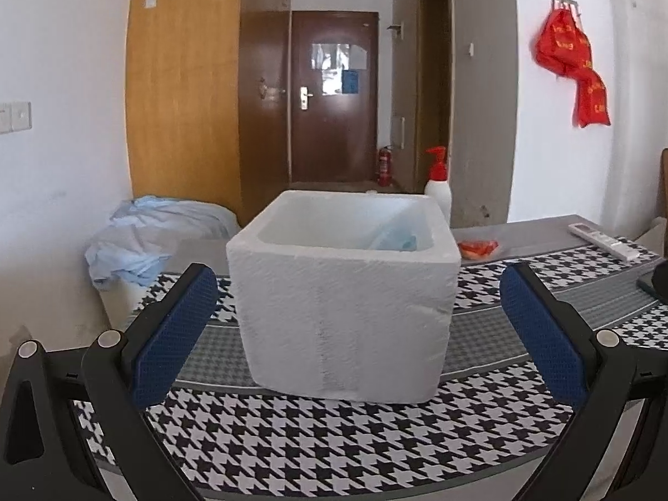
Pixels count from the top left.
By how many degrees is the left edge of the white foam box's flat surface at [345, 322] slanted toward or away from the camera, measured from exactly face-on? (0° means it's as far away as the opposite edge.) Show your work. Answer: Normal (right, down, forward): (-0.14, 0.42, -0.89)
Result: away by 8 degrees
